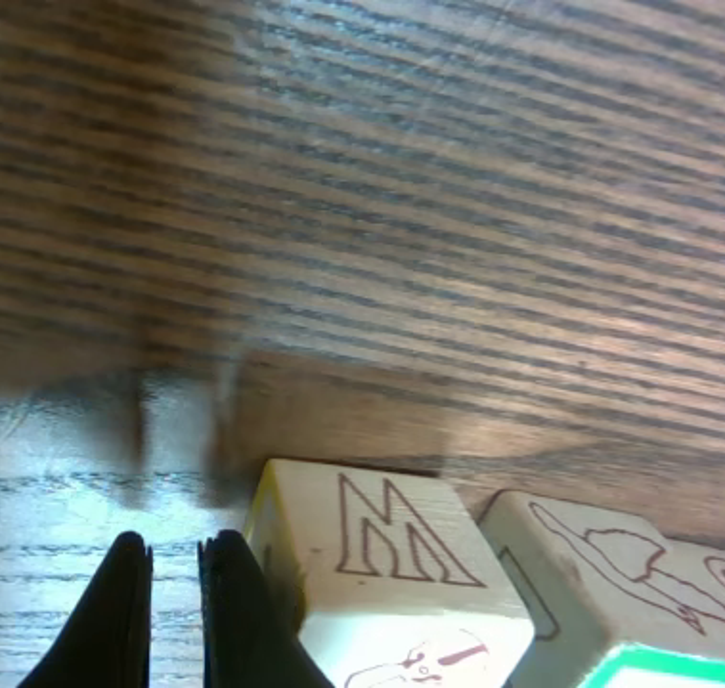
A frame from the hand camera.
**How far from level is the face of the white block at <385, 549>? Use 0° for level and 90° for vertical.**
88 degrees

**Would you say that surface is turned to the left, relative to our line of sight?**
no

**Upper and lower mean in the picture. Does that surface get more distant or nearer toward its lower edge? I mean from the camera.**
nearer

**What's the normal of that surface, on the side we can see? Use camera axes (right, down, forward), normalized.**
(0.30, -0.89, -0.34)

